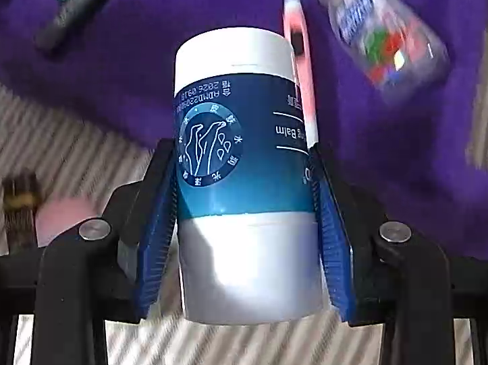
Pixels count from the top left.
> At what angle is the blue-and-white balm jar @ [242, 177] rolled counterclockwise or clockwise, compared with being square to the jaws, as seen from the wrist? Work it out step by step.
Ends: upper [235, 27]; lower [249, 325]
Axis, lower to upper (right, down, forward): (-0.04, -0.99, 0.15)
Fingers: (0.00, -0.55, 0.83)
Result: counterclockwise by 4 degrees
